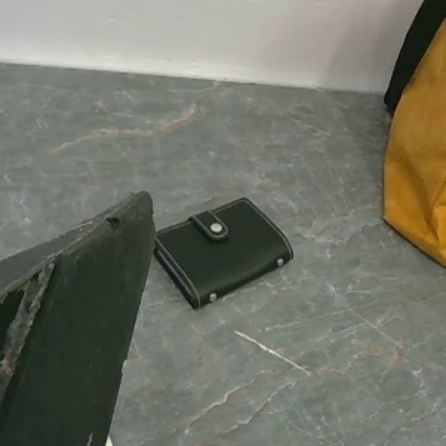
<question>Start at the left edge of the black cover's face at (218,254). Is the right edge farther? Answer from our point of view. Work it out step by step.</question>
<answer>Normal (right, down, forward): x=0.14, y=-0.67, z=-0.73
Result: yes</answer>
